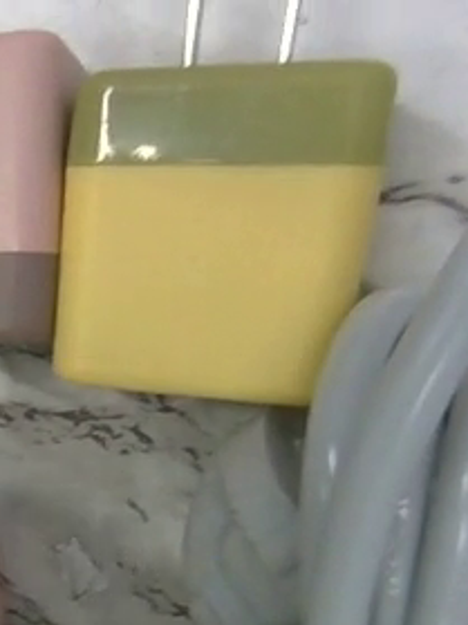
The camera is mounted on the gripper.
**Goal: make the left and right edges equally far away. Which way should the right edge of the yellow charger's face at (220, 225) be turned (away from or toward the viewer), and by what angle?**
Turn it away from the viewer by 5 degrees.

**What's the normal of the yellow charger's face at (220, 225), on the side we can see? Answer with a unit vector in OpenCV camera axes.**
x=-0.08, y=0.03, z=-1.00

